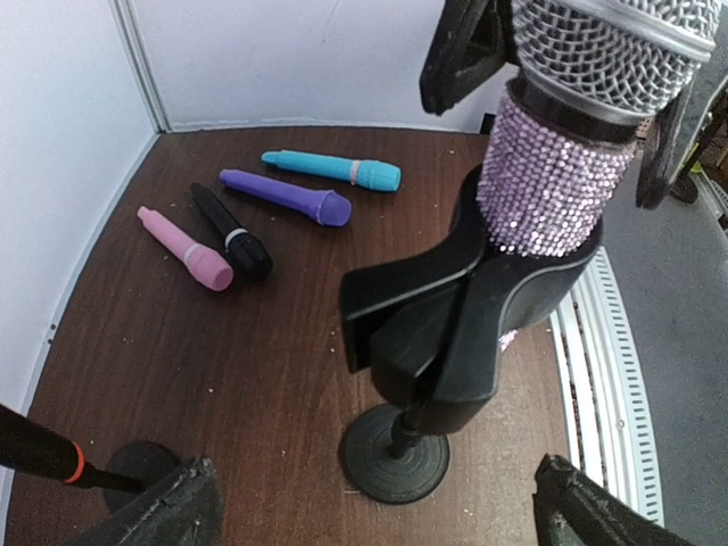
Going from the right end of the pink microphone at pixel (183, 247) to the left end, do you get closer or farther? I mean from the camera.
Farther
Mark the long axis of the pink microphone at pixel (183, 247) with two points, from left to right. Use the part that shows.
(139, 208) and (229, 285)
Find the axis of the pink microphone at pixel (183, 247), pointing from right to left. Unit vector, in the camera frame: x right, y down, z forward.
(-0.79, -0.46, 0.41)
